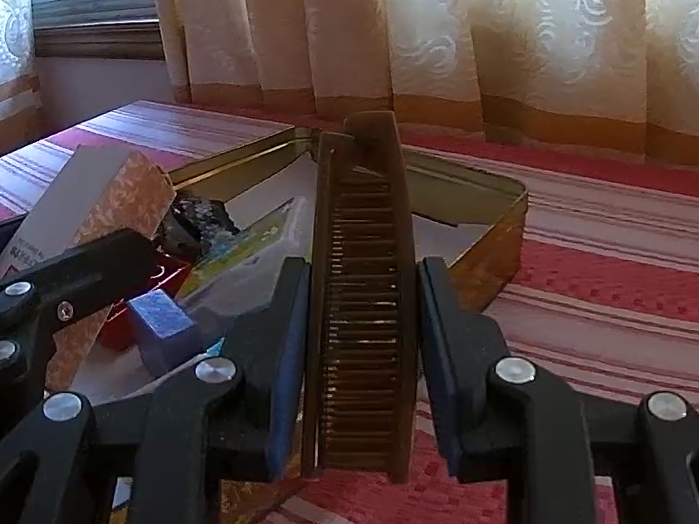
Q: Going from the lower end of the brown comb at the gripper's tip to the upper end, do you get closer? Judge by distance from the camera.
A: No
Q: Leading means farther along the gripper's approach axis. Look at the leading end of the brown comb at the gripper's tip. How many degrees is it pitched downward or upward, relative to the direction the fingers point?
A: Upward by 36°
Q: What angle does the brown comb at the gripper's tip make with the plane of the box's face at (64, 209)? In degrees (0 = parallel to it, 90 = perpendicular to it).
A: 5°
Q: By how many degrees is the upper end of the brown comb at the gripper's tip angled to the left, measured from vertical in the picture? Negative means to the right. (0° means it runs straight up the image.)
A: -1
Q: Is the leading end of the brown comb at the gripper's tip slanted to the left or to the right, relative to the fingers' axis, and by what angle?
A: To the right by 1°
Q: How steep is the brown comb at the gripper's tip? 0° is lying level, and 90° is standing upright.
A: 30°
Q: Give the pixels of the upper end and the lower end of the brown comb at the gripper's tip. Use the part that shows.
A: (362, 112) and (359, 482)
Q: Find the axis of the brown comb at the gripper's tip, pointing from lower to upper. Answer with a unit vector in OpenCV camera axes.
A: [0.02, -0.90, 0.43]
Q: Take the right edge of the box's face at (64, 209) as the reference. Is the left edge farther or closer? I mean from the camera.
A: Farther
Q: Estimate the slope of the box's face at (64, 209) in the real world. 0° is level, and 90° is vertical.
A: 31°
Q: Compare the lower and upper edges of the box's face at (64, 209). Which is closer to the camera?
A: The lower edge
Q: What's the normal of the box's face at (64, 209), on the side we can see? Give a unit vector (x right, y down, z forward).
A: [-0.38, -0.48, -0.79]
